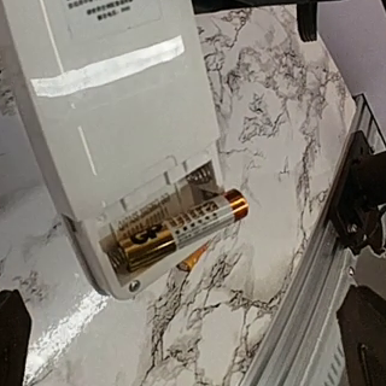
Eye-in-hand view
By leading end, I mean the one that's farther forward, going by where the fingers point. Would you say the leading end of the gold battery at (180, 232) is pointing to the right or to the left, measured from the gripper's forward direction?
Right
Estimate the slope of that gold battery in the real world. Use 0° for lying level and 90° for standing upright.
29°
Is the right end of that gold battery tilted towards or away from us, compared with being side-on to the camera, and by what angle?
16° away
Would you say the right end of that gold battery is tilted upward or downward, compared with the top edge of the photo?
Up
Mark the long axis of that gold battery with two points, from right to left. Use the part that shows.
(246, 200) and (113, 262)
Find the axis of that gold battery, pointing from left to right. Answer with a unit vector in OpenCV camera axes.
[0.86, -0.38, 0.33]
